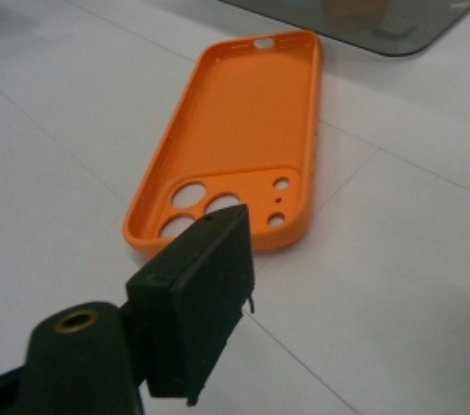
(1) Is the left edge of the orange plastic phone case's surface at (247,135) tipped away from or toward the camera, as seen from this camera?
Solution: away from the camera
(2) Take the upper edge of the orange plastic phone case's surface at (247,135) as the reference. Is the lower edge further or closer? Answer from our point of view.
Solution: closer
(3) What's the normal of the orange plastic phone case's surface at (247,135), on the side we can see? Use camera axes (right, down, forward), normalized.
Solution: x=-0.35, y=-0.60, z=-0.72
